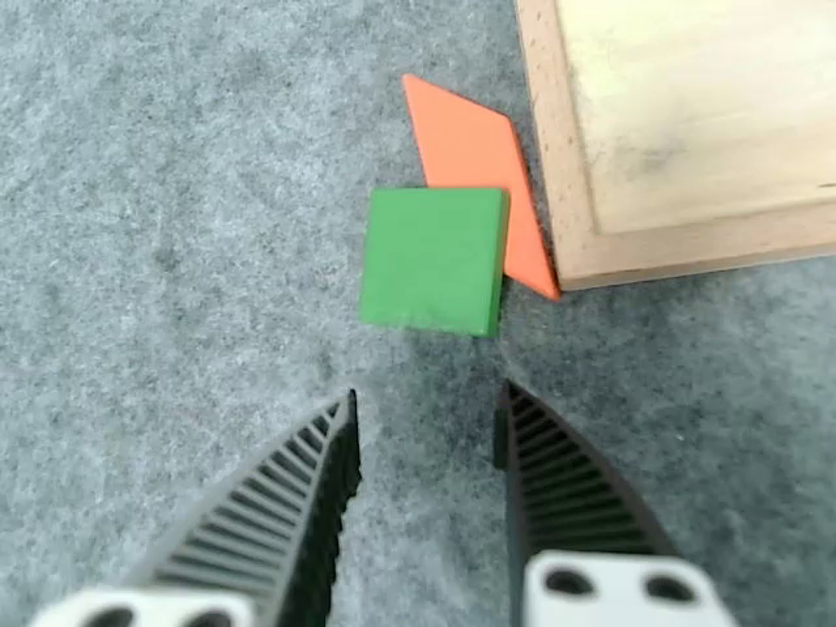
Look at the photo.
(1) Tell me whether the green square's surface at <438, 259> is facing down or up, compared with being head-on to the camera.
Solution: up
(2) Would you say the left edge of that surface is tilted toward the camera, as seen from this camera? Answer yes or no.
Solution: no
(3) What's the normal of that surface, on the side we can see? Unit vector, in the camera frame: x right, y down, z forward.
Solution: (-0.22, -0.20, -0.96)
